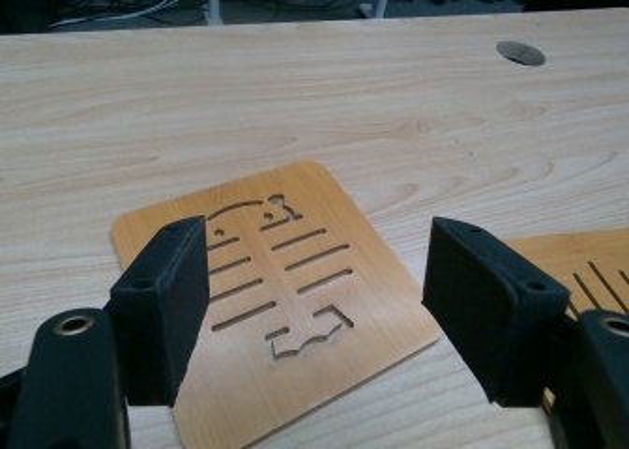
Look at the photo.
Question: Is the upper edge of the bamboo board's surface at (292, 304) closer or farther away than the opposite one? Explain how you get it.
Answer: Normal (right, down, forward): (0.17, -0.62, -0.77)
Result: farther away

